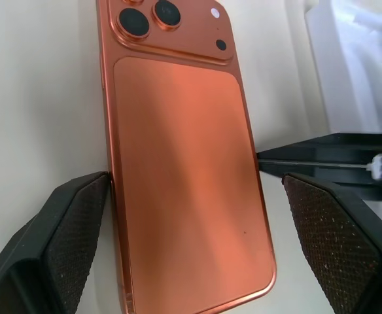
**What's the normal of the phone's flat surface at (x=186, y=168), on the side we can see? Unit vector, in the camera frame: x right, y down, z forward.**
x=0.53, y=-0.21, z=-0.82

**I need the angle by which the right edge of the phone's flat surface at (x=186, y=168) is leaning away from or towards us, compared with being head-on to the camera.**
32° away

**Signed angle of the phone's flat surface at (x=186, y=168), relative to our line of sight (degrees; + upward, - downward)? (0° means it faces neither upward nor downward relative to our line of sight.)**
12

